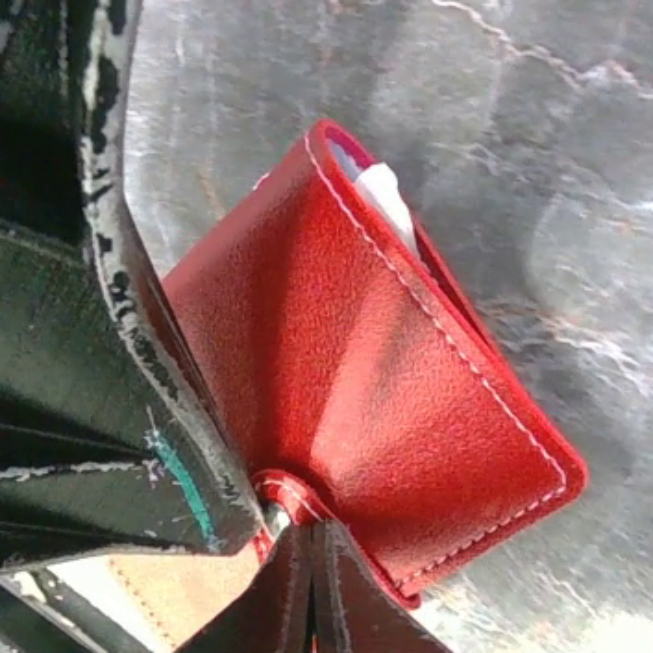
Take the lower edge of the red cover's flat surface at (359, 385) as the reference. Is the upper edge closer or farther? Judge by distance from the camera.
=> closer
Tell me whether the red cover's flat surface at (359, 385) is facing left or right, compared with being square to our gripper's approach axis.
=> left
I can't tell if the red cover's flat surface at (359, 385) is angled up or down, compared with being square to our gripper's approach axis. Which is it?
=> up
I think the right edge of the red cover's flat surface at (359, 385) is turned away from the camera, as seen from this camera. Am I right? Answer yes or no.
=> no
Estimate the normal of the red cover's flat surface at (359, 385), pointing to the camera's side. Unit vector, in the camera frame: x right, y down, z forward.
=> x=-0.39, y=0.17, z=-0.91
